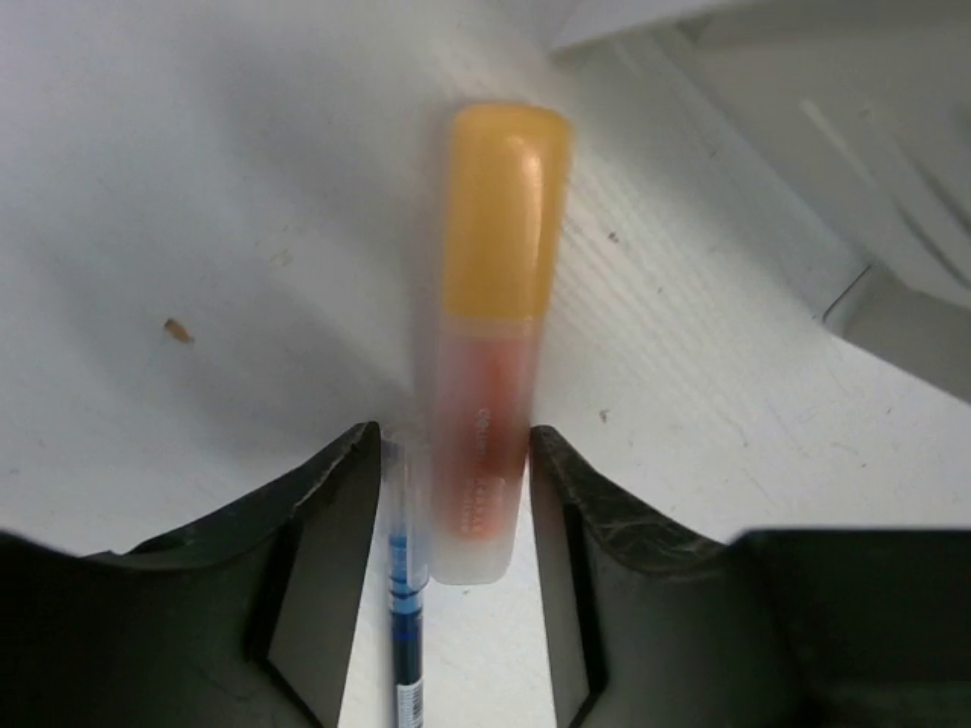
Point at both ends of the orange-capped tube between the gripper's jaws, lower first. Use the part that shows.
x=467, y=585 and x=512, y=104

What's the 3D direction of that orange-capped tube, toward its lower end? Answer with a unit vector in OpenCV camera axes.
(-0.08, 0.91, 0.41)

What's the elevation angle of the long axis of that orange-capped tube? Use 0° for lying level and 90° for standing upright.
2°

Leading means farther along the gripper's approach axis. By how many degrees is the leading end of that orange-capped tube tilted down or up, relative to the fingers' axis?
Up by 64°

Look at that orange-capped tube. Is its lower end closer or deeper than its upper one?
Deeper

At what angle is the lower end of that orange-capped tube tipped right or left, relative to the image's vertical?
Left by 5°

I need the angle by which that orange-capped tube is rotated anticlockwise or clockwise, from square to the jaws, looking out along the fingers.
Clockwise by 5°

